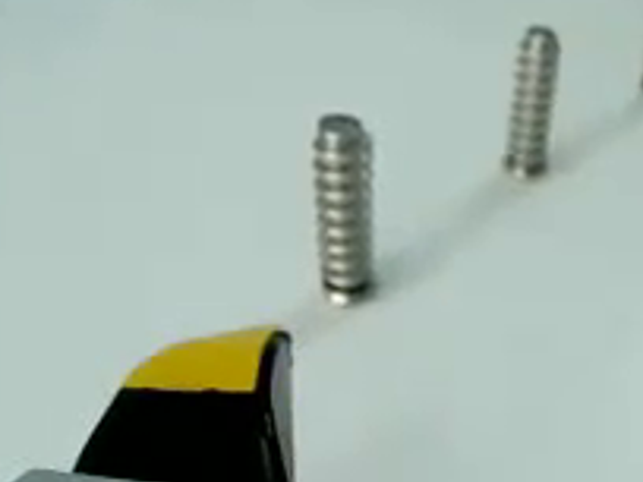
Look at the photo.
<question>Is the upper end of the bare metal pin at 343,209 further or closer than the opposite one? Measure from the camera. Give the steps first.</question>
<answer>Ends: upper 339,114; lower 350,303
Axis, lower to upper (right, down, forward): (-0.05, -0.76, -0.65)
Result: Closer</answer>
